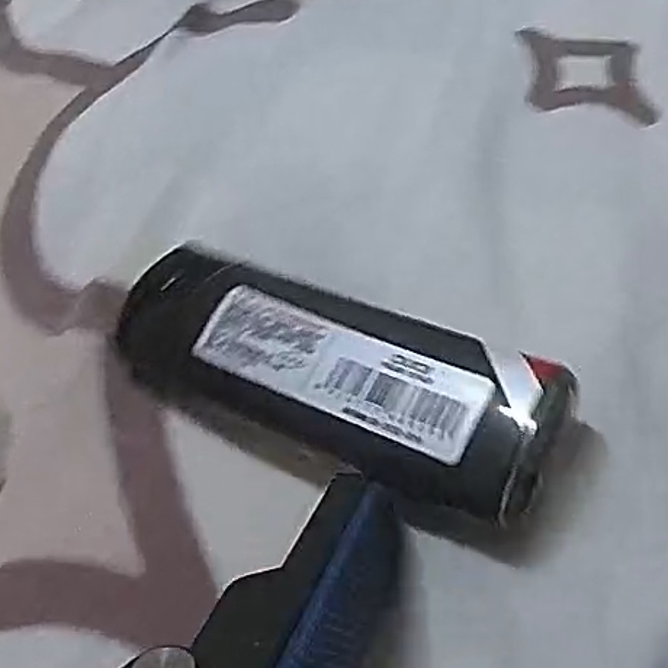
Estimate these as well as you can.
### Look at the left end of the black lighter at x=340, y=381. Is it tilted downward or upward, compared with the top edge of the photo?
Upward.

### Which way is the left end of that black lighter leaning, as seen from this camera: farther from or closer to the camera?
Farther from the camera.

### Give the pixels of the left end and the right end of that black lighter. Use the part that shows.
x=127, y=295 and x=558, y=457

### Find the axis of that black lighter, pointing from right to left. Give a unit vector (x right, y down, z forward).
(-0.78, -0.26, 0.56)

